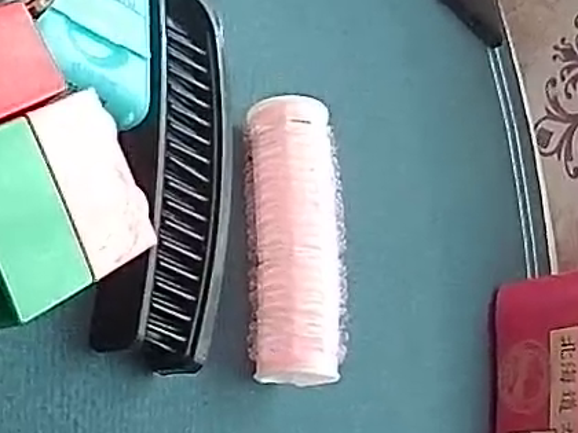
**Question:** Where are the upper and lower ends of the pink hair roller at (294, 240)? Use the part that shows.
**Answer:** (278, 96) and (298, 385)

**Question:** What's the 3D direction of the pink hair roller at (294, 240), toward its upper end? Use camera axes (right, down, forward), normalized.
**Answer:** (-0.08, -0.96, 0.27)

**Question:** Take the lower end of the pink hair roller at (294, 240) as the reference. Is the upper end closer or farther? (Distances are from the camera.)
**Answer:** Farther

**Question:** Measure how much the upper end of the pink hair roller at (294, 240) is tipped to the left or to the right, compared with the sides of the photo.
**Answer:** To the left by 4°

